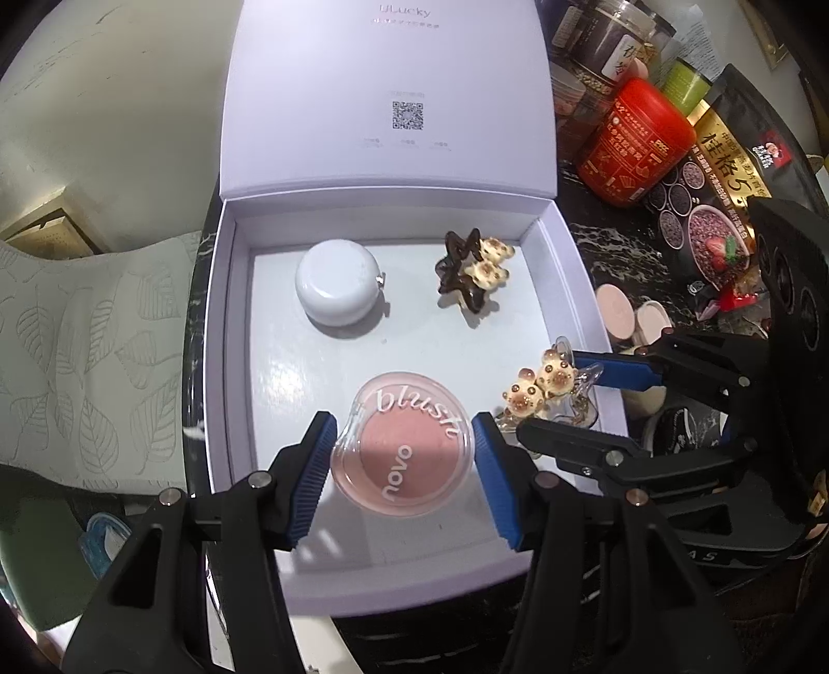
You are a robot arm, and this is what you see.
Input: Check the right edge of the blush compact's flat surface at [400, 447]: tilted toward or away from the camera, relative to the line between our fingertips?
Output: away from the camera
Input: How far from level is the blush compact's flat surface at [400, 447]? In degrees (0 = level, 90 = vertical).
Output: 1 degree
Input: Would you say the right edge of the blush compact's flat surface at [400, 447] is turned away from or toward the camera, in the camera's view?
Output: away from the camera
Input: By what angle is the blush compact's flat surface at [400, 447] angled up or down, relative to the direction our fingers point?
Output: 36 degrees up
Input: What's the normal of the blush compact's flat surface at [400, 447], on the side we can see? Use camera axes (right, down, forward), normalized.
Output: [0.21, -0.33, -0.92]
